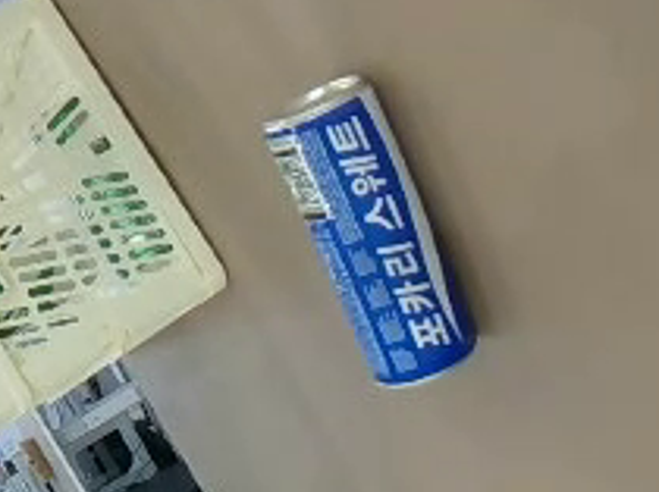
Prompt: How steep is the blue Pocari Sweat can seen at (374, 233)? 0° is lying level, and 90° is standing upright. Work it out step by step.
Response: Ends: lower (433, 377); upper (311, 90)
Axis, upper to lower (right, down, forward): x=0.39, y=0.89, z=0.25
Up: x=-0.77, y=0.46, z=-0.44
Result: 0°

